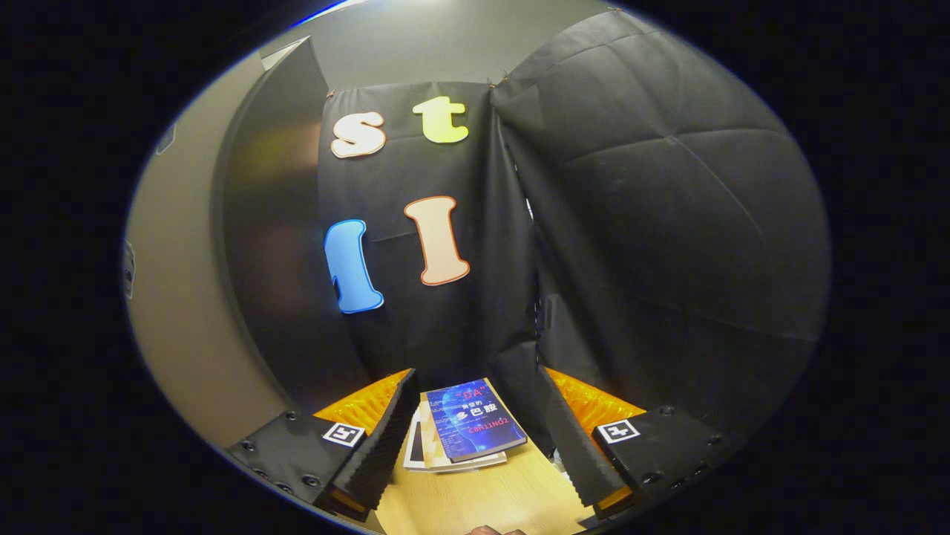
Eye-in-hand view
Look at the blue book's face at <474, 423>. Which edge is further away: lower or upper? Upper.
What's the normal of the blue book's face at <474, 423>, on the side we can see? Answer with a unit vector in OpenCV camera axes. (-0.20, -0.96, -0.20)
